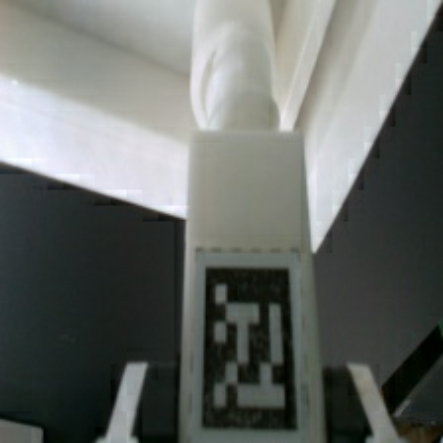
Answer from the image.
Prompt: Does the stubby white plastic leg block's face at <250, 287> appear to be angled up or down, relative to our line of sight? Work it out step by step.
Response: Normal (right, down, forward): [0.00, -0.29, -0.96]
Result: Up

